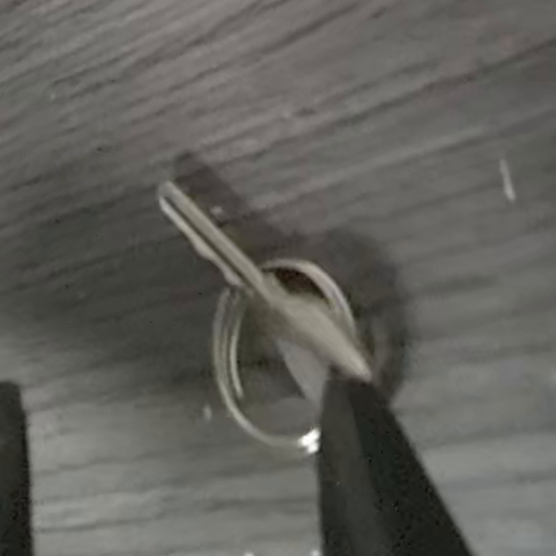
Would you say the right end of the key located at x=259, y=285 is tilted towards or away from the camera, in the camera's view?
Towards
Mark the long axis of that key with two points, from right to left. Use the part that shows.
x=370, y=383 and x=155, y=194
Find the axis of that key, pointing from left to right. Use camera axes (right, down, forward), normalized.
[0.72, 0.54, -0.43]
